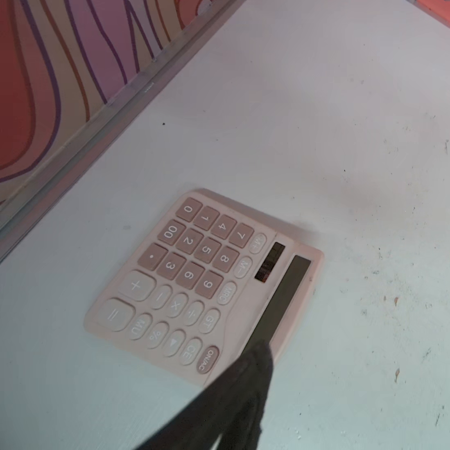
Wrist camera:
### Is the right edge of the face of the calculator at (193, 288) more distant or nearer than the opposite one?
Nearer

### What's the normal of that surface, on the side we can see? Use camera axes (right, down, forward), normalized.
(-0.33, -0.29, -0.90)

